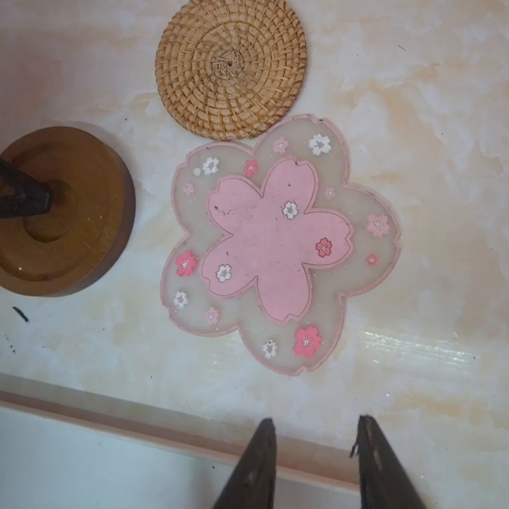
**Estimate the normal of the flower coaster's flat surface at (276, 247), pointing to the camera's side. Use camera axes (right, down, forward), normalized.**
(-0.27, -0.18, -0.95)

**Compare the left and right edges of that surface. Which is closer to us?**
Right

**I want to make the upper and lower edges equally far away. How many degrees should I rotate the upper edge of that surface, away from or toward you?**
Turn it 12° toward me

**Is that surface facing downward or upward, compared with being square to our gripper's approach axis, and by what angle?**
35° up

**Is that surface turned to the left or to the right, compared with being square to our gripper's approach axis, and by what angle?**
6° left

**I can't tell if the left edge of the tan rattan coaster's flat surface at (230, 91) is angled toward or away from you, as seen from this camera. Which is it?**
Away

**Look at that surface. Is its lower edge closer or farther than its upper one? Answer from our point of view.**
Closer

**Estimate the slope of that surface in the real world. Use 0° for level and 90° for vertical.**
2°

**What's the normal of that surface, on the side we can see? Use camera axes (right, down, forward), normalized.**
(-0.27, -0.15, -0.95)

